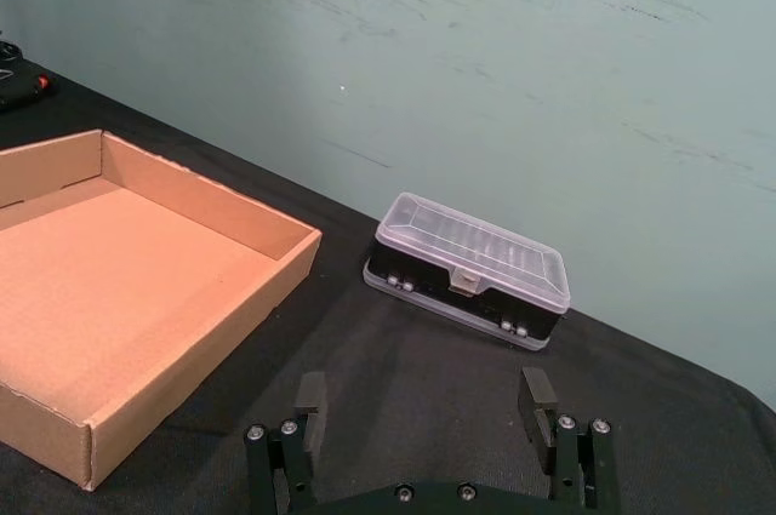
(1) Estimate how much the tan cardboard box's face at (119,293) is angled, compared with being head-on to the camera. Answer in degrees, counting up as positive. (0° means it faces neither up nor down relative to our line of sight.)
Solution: 50
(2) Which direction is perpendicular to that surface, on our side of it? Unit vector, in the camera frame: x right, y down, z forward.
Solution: [0.31, -0.81, -0.50]
